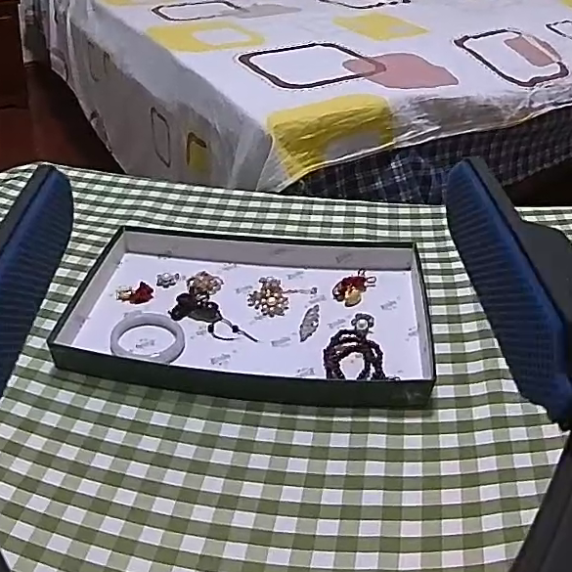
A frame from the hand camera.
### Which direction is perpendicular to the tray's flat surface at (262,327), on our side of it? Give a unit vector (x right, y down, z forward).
[0.00, -0.78, -0.62]

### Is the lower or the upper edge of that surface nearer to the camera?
the lower edge

